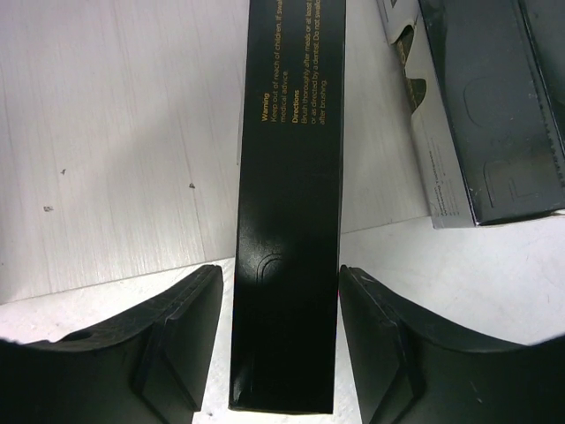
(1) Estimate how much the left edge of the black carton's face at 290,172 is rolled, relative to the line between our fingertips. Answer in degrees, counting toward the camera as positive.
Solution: 1
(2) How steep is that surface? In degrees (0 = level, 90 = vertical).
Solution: 2°.
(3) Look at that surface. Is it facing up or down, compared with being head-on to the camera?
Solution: Up.
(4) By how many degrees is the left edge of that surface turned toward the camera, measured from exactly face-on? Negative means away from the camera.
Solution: 3
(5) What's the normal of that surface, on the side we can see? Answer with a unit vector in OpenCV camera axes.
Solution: [0.03, -0.08, -1.00]
